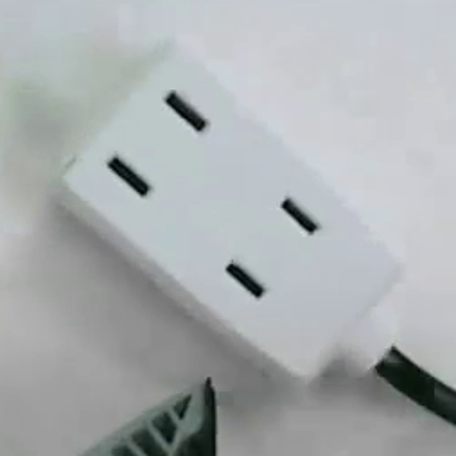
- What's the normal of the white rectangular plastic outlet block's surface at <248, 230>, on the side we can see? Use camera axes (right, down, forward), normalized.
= (0.11, -0.08, -0.99)
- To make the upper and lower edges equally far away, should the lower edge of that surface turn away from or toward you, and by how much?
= turn it 4° away from me
